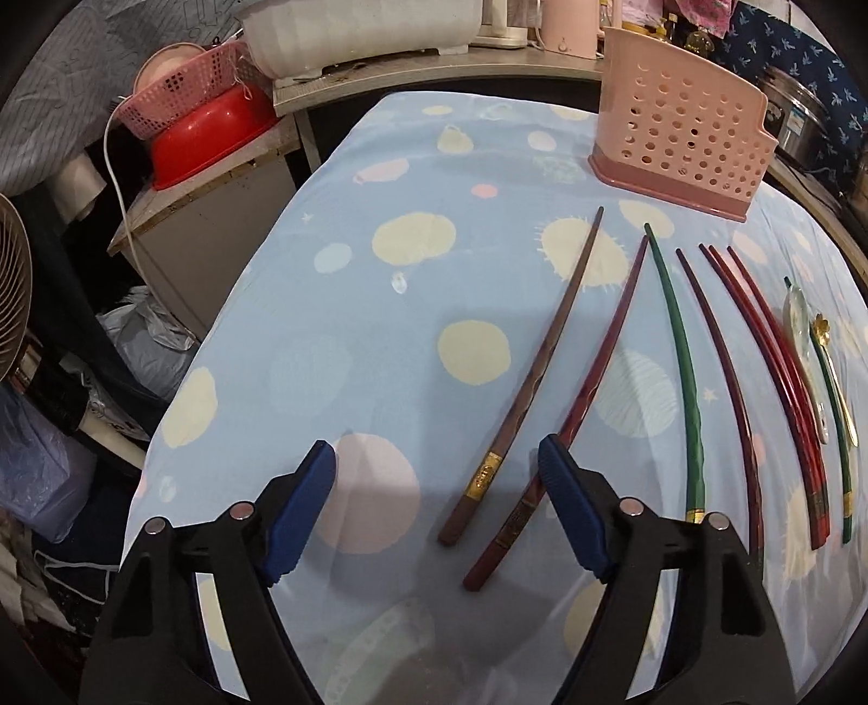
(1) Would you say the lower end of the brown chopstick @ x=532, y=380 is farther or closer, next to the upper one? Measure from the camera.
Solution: closer
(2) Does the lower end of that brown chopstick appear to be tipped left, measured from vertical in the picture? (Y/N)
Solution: Y
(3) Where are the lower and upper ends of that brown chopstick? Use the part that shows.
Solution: x=443, y=545 and x=602, y=206
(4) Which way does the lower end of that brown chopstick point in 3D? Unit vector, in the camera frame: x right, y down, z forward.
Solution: (-0.51, 0.74, -0.44)
